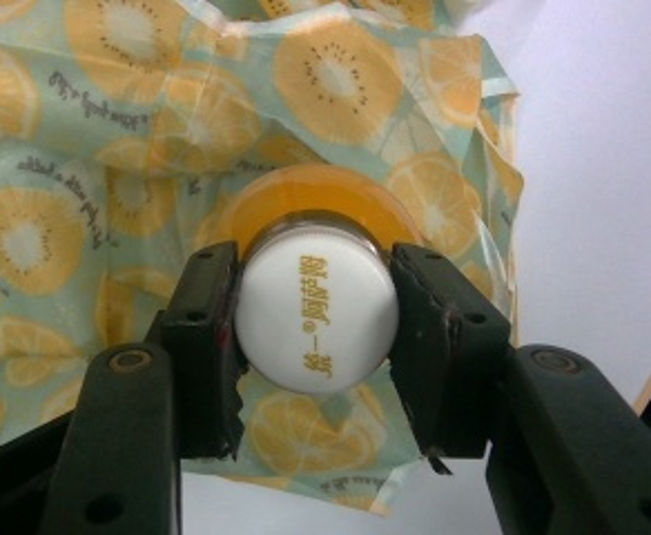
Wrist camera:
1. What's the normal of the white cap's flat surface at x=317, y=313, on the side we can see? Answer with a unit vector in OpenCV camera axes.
(0.05, 0.20, -0.98)
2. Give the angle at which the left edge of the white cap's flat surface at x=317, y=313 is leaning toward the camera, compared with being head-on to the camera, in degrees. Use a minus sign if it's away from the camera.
2
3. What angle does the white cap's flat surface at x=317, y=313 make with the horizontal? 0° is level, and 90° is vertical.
6 deg
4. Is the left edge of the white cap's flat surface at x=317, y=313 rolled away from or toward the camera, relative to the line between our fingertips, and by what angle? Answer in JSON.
{"direction": "away", "degrees": 4}
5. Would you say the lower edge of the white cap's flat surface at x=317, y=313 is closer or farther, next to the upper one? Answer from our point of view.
farther
